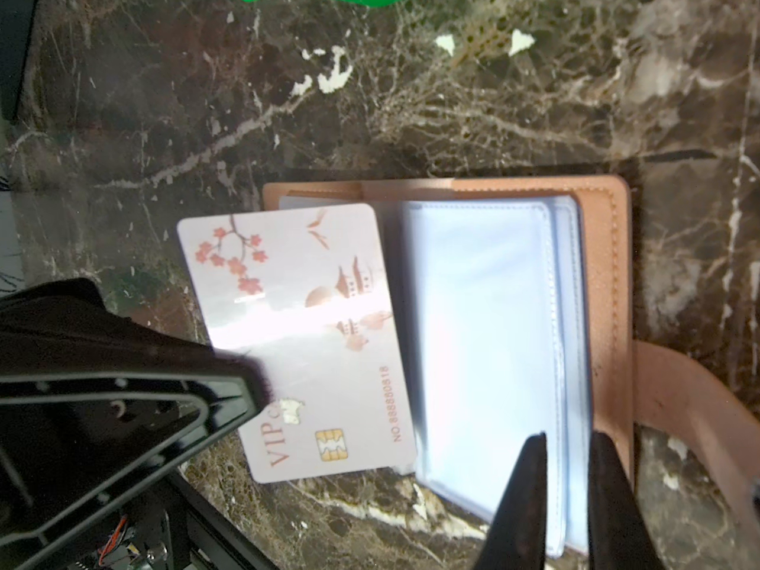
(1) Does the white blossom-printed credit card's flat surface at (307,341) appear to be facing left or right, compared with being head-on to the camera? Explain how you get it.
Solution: Normal (right, down, forward): x=-0.30, y=0.38, z=-0.87
Result: left
